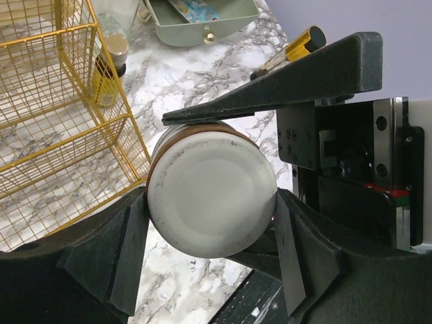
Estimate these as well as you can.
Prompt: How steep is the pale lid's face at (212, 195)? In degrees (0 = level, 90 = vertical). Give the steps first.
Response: Normal (right, down, forward): (0.14, 0.15, -0.98)
Up: (0.46, -0.18, -0.87)
Result: 27 degrees.

